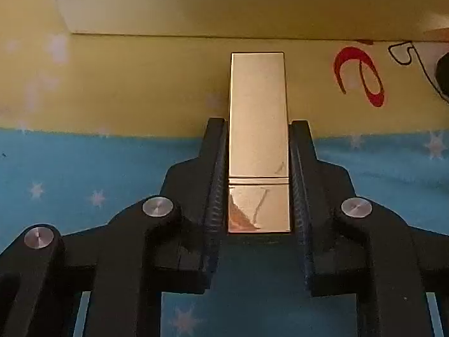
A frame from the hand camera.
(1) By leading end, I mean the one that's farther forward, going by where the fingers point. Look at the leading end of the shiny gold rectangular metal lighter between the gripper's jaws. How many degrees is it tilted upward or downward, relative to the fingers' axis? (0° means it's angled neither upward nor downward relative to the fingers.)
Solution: 37 deg up
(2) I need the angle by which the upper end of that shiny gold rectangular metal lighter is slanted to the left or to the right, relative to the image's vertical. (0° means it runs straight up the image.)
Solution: 2 deg left
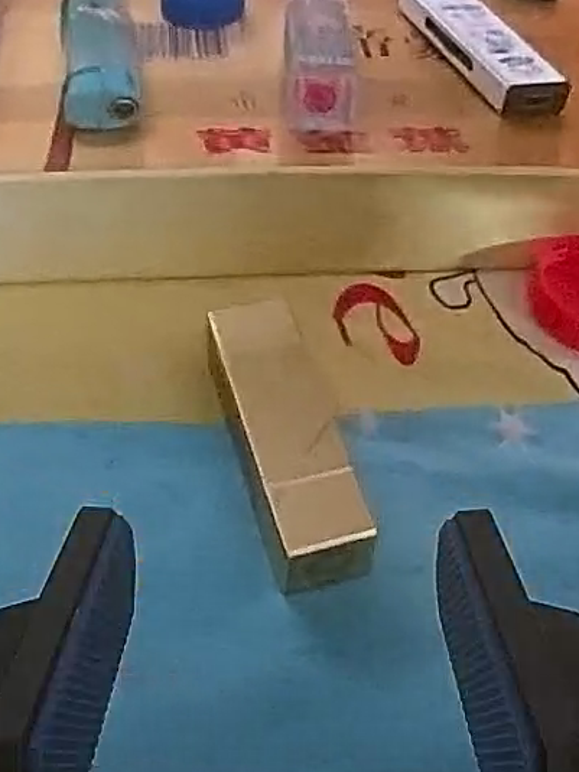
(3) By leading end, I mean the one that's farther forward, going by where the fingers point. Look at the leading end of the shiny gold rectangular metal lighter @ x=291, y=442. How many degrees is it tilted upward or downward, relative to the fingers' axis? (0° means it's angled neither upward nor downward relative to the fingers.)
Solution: 33 deg up
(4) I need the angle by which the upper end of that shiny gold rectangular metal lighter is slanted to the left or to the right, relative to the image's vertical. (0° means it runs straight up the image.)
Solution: 18 deg left
